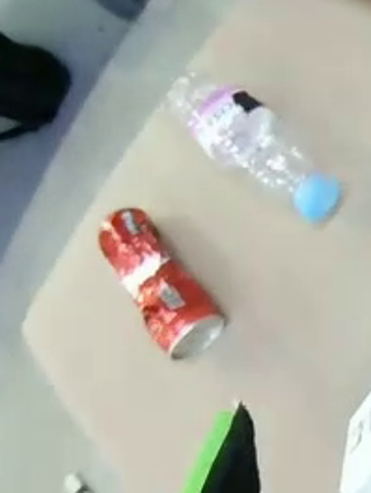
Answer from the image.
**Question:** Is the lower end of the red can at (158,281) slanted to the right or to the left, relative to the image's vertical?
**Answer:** right

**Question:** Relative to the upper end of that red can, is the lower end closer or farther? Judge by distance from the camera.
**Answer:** closer

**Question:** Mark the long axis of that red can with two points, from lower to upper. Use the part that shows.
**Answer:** (204,349) and (113,212)

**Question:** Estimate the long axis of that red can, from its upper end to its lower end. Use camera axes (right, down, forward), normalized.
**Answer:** (0.51, 0.73, -0.45)

